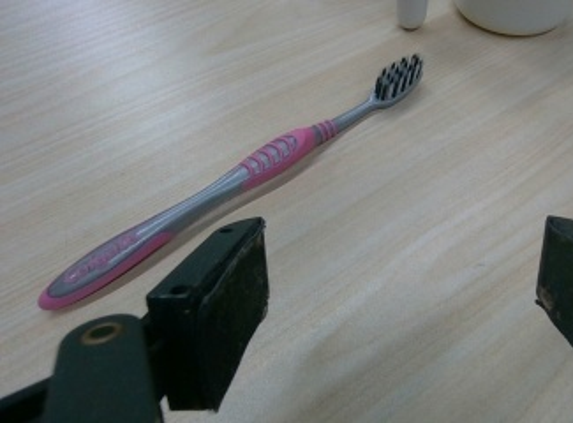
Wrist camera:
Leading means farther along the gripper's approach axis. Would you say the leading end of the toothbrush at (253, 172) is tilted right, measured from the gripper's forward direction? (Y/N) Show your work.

Ends: right (426, 69); left (36, 302)
Axis, left to right (right, down, forward): [0.81, -0.55, 0.18]
Fingers: [0.21, -0.30, 0.93]
Result: Y

